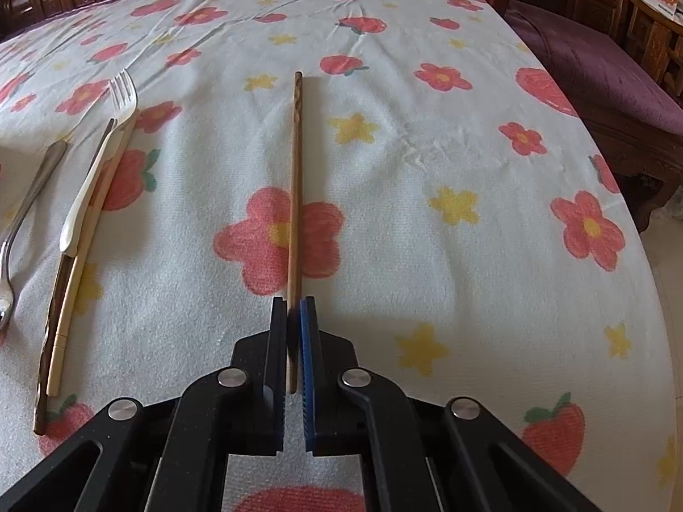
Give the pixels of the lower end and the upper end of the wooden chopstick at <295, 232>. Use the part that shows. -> <292, 393> and <297, 71>
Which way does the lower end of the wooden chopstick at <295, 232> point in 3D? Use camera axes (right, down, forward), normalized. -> (0.06, 0.83, -0.55)
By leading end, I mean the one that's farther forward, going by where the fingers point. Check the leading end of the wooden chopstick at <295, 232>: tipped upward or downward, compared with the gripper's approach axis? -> up
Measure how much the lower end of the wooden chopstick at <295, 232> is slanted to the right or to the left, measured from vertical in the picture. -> 1° left
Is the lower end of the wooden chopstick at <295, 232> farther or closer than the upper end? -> closer
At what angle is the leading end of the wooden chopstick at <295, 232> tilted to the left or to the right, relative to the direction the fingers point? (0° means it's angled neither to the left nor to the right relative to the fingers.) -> 1° right
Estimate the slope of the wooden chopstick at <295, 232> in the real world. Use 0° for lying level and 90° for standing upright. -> 2°
